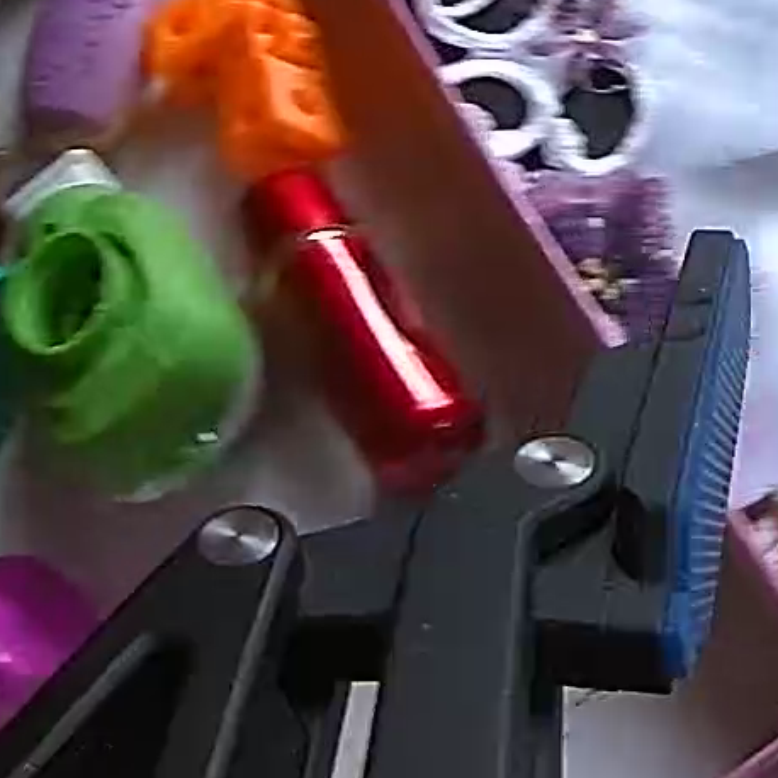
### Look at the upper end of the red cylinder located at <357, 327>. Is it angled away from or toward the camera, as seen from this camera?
Away from the camera.

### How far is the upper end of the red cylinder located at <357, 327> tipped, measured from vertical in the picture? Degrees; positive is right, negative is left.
-29

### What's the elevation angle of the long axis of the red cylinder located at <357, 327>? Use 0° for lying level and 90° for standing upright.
6 deg.

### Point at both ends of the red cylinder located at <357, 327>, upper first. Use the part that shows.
<277, 172> and <446, 477>

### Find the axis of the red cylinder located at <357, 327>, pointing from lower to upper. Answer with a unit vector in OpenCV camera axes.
(-0.45, -0.80, 0.40)

